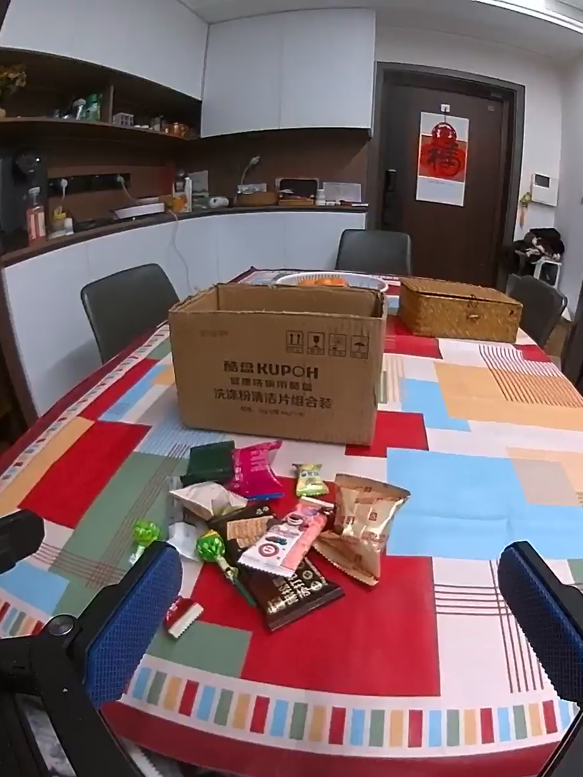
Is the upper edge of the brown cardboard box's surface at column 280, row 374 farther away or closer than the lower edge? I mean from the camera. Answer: closer
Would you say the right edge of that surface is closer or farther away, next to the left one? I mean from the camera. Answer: closer
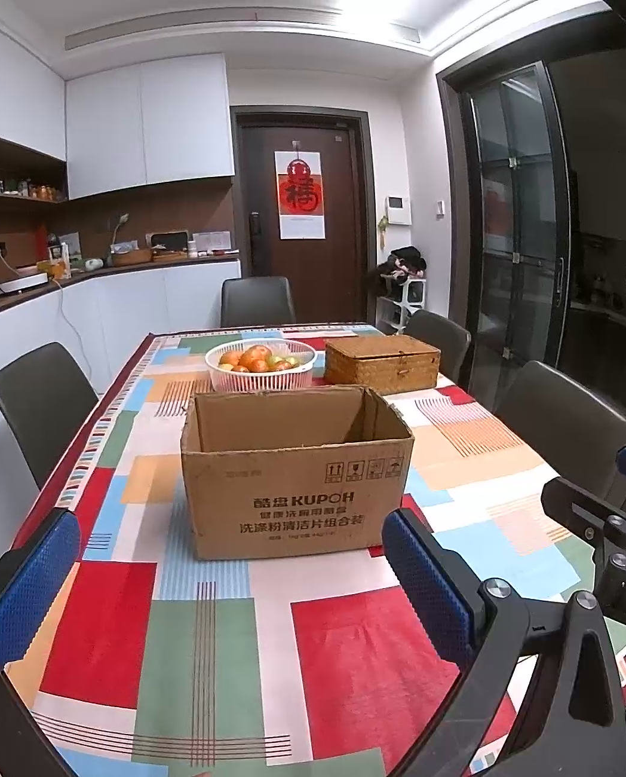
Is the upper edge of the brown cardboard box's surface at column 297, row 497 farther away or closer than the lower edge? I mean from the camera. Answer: closer
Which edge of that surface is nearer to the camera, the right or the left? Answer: the left edge
